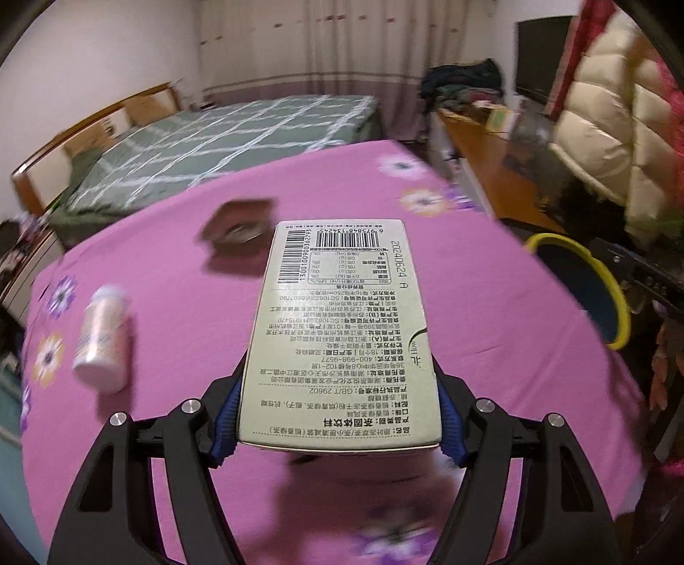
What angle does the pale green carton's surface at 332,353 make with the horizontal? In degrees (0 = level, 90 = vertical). 3 degrees.
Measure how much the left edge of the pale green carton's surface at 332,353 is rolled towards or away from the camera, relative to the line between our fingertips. Away by 3 degrees.
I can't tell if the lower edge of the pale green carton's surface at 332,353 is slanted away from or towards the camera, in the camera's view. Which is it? Towards.
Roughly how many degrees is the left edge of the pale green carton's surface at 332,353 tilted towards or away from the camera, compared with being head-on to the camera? Away by 2 degrees.
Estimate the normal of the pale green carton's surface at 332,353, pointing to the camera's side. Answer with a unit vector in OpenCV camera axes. [-0.01, -0.63, -0.78]
